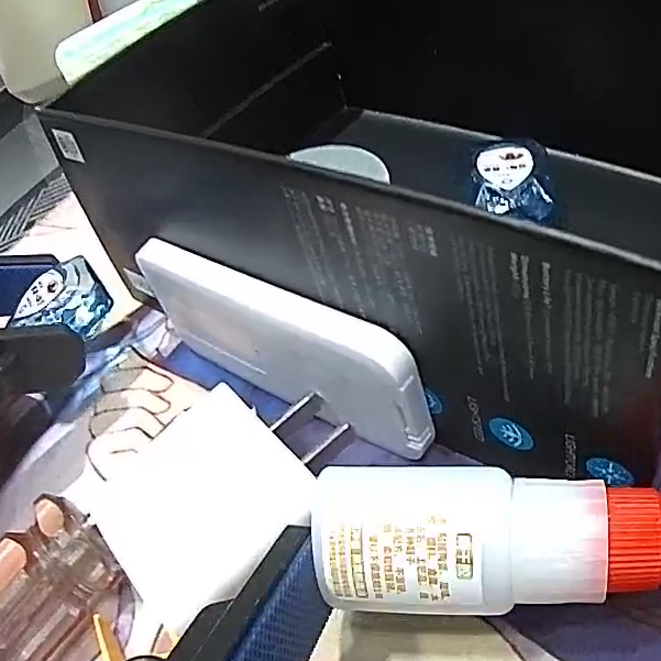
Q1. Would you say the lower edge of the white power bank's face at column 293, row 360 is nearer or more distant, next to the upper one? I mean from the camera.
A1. more distant

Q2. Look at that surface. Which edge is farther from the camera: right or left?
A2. left

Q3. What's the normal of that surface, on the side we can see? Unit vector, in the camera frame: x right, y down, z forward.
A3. x=-0.60, y=0.67, z=-0.44

